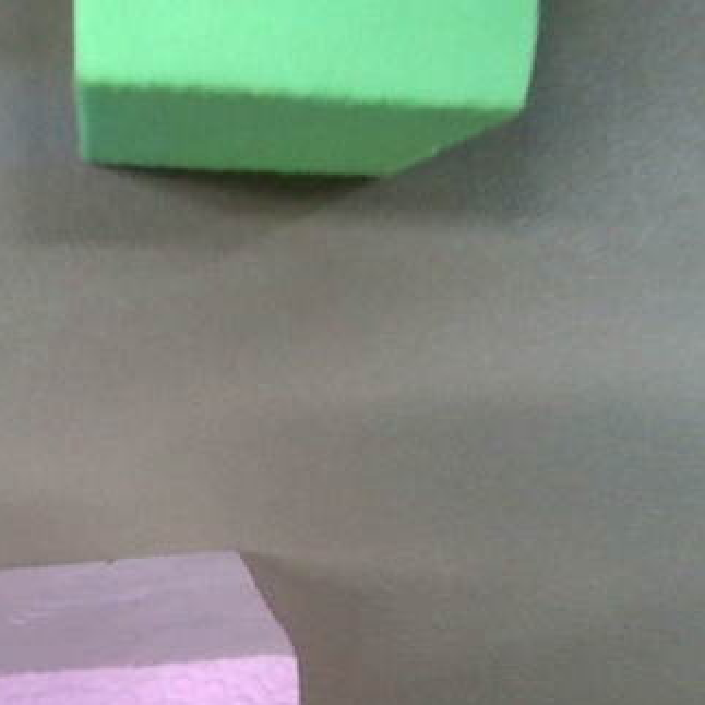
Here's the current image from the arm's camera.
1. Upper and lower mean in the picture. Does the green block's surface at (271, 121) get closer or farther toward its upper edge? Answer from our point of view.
closer
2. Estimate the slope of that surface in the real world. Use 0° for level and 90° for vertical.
88 deg
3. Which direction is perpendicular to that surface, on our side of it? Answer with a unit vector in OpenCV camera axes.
[-0.07, 1.00, 0.01]
